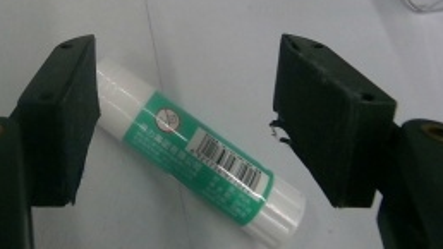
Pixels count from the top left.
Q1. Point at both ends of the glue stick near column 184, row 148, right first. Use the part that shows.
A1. column 296, row 227 and column 87, row 78

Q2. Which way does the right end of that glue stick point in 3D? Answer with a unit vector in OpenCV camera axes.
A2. [0.82, 0.56, 0.12]

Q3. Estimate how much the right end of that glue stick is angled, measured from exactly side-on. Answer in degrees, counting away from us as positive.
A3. 5

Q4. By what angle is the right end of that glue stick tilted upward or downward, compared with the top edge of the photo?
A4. downward by 35 deg

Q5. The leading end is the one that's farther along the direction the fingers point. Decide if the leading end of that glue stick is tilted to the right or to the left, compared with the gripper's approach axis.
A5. to the left

